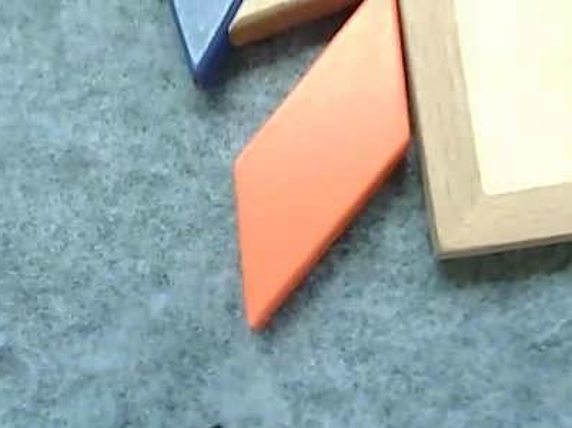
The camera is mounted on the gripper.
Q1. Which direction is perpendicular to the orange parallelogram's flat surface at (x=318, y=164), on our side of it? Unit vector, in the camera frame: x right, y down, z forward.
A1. (-0.12, -0.26, -0.96)

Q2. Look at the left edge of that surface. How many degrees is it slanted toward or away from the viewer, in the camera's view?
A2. 4 degrees away.

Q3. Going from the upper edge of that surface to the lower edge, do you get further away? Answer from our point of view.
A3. Nope.

